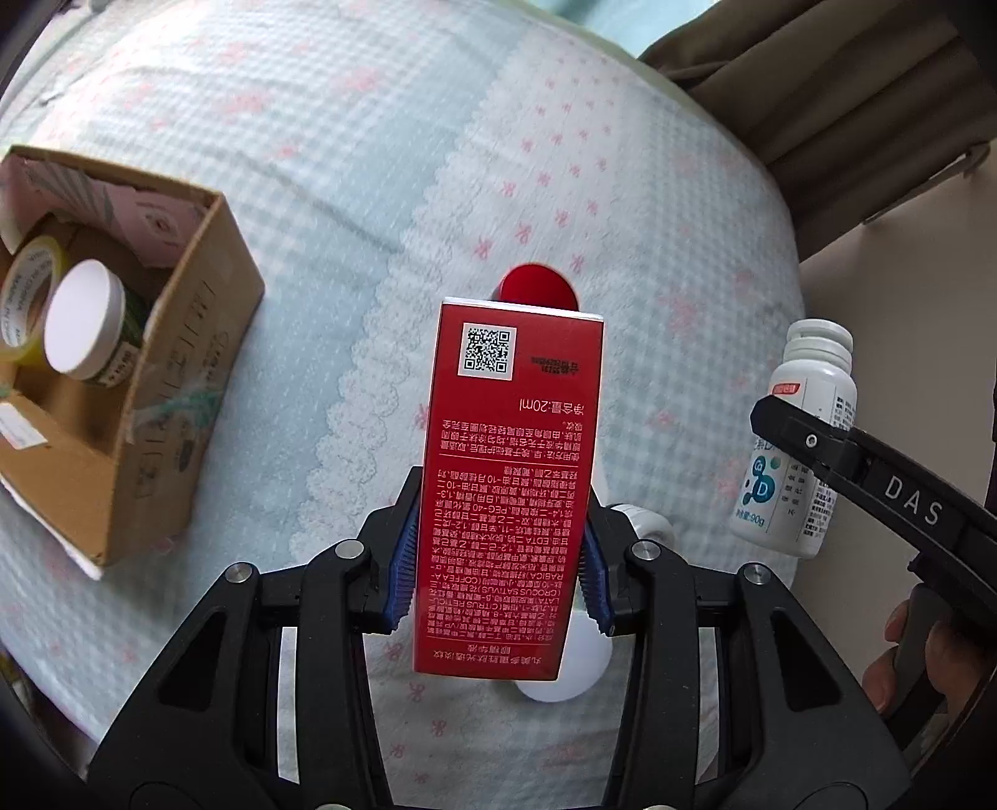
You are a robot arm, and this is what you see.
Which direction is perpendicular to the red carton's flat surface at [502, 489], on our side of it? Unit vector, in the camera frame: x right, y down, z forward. x=0.05, y=-0.01, z=-1.00
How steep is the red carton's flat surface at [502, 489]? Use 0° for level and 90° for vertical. 16°.
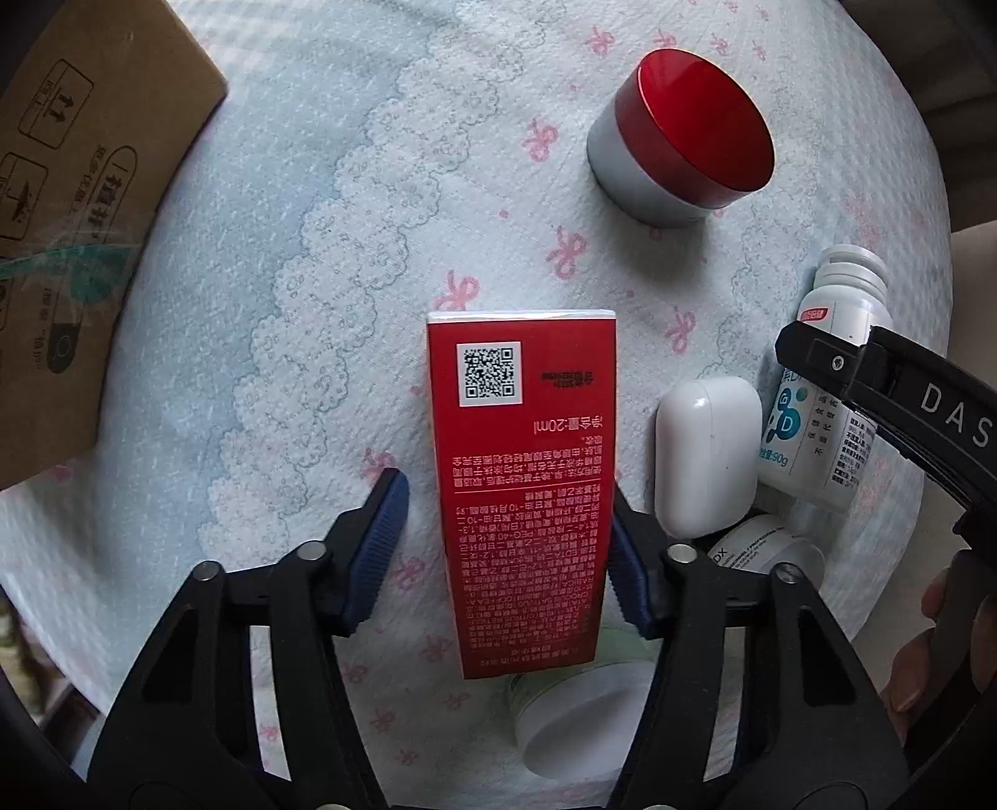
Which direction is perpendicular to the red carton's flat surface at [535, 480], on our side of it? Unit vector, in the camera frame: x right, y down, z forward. x=0.09, y=0.18, z=-0.98
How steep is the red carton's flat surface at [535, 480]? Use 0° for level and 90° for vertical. 5°.
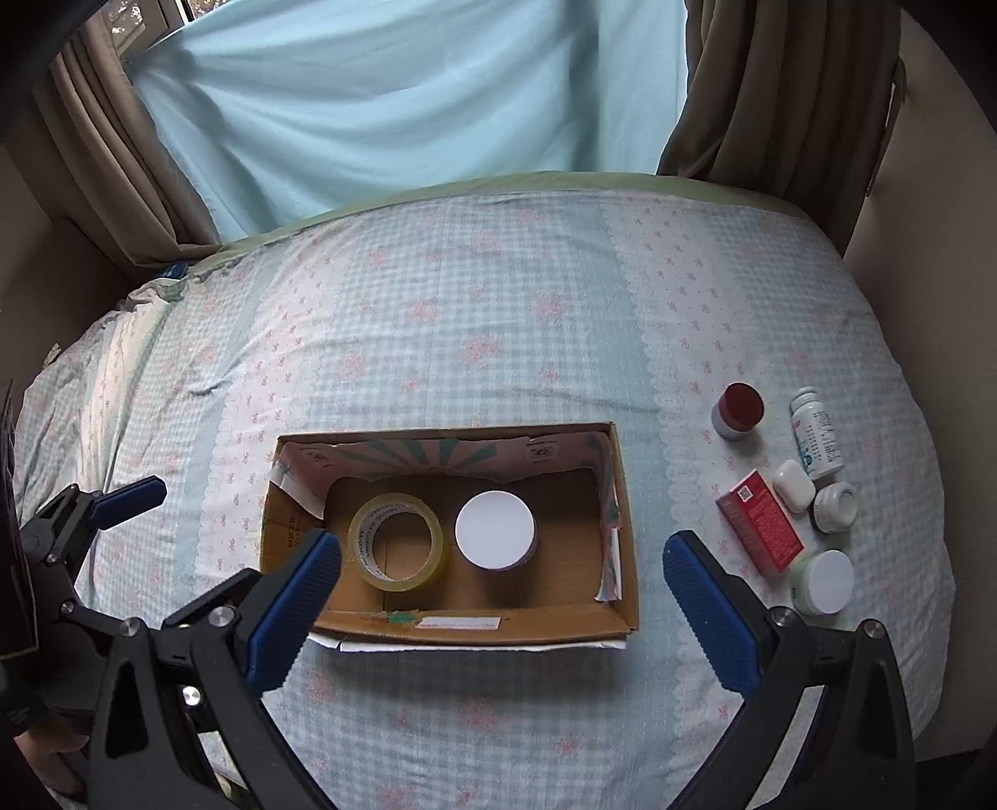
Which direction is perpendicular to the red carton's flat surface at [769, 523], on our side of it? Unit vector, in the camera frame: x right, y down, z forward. x=-0.15, y=-0.43, z=-0.89
